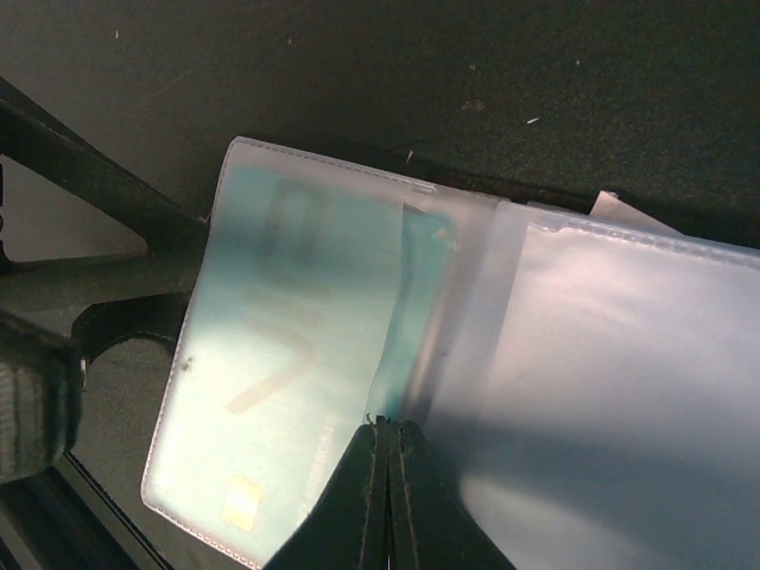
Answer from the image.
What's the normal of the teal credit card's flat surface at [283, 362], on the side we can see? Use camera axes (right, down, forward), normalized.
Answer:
(-0.37, -0.01, -0.93)
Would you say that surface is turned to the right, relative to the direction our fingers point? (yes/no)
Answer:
no
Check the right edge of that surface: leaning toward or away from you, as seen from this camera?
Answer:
toward me
